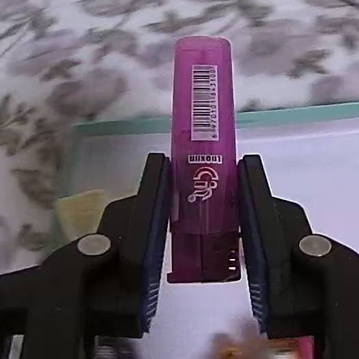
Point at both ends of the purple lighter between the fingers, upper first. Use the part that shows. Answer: 202,37 and 204,282
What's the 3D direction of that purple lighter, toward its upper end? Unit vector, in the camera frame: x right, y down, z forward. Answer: [0.01, -0.97, 0.26]
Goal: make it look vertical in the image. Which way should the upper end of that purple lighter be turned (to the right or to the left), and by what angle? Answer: turn it 1° right
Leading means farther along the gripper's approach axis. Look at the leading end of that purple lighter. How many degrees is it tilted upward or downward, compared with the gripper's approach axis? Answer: 43° up
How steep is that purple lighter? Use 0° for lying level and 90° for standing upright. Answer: 8°
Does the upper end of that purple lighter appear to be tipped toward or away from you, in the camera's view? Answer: away
